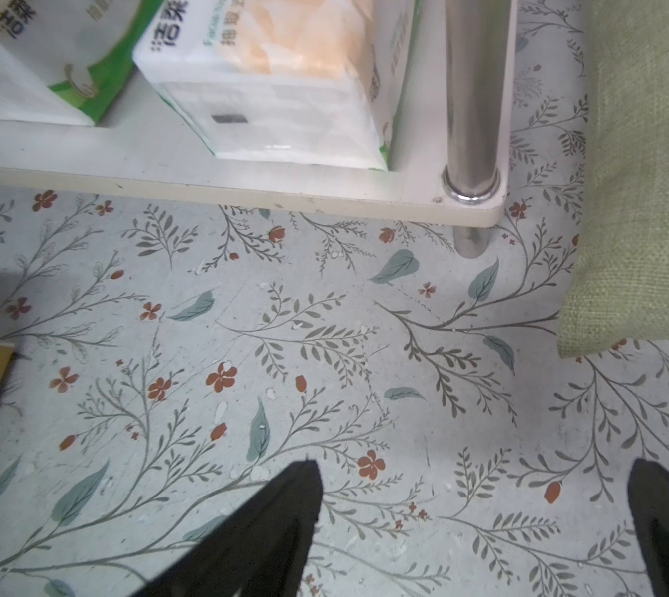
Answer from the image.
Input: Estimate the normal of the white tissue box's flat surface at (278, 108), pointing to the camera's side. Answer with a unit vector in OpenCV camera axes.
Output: x=-0.20, y=0.93, z=-0.30
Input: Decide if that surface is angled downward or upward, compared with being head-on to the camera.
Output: Down.
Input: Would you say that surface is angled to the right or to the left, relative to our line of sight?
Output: Left.
